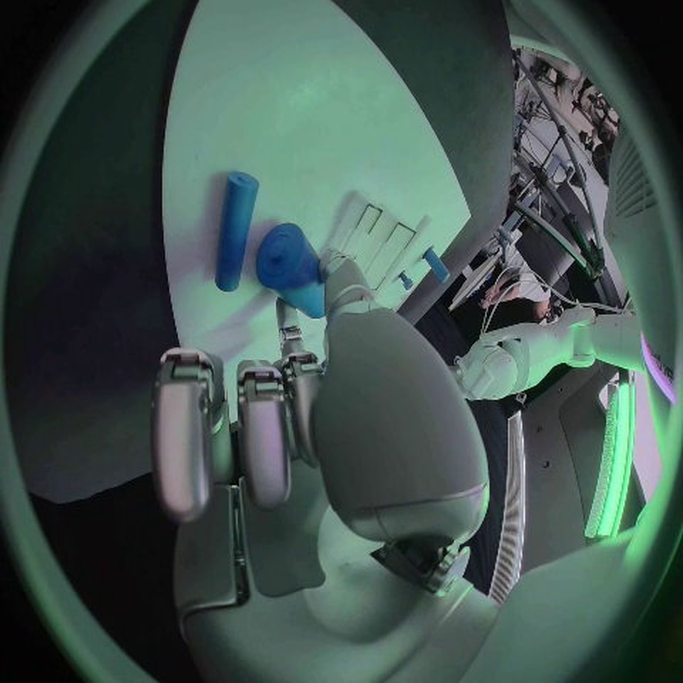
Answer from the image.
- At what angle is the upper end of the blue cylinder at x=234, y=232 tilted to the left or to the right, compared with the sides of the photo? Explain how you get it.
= Ends: upper x=245, y=173; lower x=226, y=291
Result: To the right by 9°
